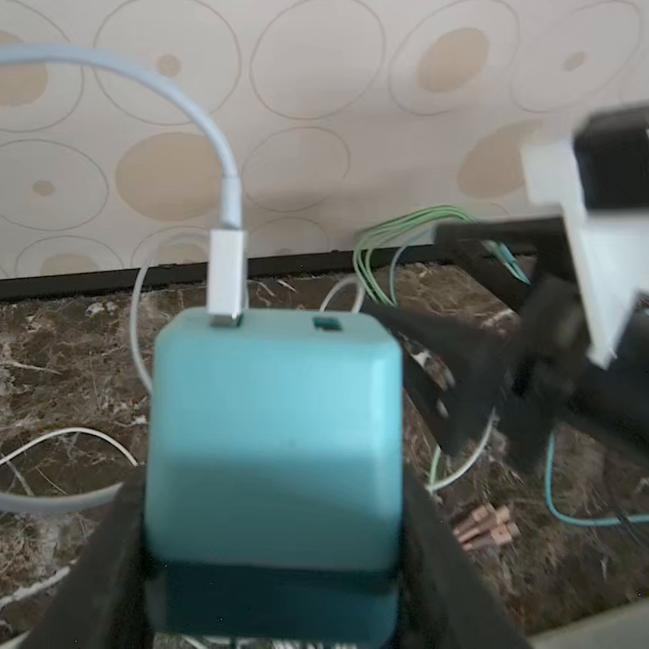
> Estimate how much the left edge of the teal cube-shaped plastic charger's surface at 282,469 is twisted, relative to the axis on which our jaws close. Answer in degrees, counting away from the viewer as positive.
2
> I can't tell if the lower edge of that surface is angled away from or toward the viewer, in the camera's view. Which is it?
away
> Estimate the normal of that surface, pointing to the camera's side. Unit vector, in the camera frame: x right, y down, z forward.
x=0.10, y=0.16, z=-0.98
